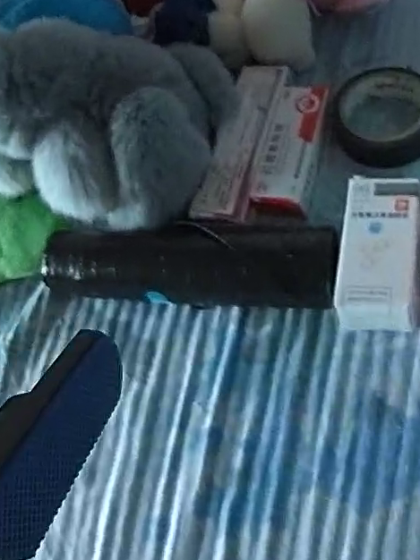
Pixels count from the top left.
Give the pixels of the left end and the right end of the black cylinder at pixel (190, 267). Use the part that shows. (42, 267) and (338, 261)
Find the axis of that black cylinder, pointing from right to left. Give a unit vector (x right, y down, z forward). [-0.93, 0.02, 0.38]
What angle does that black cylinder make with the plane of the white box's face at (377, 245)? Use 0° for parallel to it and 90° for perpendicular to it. 2 deg
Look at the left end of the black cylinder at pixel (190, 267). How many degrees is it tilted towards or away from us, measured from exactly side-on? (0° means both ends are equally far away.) 26 deg away
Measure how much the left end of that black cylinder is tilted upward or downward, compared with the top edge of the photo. 1 deg down
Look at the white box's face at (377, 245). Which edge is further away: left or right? Left
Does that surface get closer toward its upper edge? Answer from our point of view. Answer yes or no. No
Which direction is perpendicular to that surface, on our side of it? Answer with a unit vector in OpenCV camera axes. [-0.39, -0.38, -0.84]
